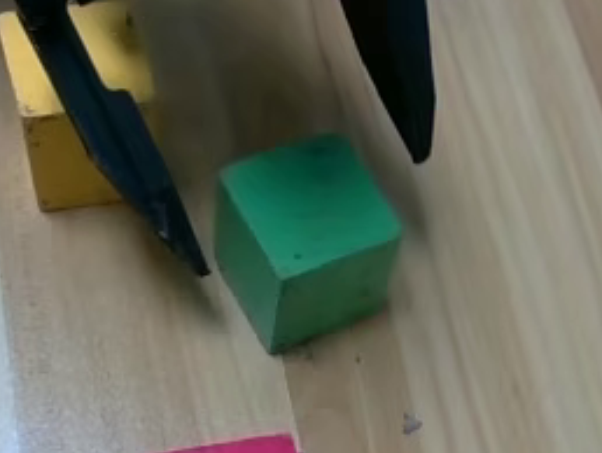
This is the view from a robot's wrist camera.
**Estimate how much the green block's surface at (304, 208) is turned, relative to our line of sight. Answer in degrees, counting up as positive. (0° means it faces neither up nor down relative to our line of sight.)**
42

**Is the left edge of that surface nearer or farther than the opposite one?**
Nearer

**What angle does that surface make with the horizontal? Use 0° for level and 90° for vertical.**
1°

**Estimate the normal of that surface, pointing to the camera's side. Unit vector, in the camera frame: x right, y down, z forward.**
[0.12, -0.65, -0.75]

